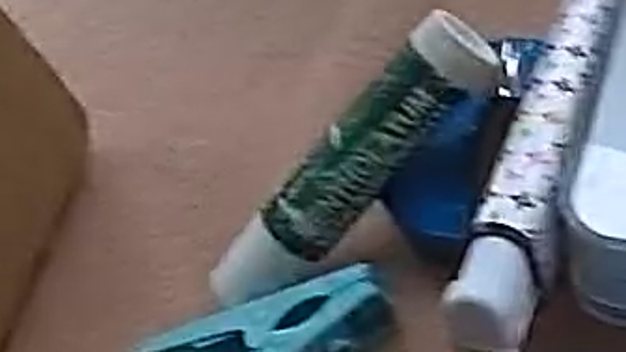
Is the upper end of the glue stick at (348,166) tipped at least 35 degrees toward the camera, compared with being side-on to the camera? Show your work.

Ends: upper (471,28); lower (229,307)
Axis, lower to upper (right, down, forward): x=0.61, y=-0.72, z=-0.34
Result: no

